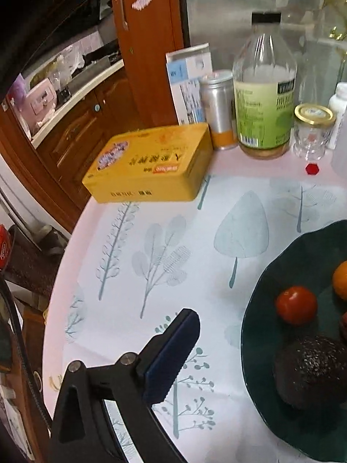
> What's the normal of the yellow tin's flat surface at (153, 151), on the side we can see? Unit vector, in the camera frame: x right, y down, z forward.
[-0.37, -0.49, -0.79]
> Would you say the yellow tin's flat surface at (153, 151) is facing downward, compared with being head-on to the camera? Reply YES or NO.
NO
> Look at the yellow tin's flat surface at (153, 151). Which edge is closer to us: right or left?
the right edge
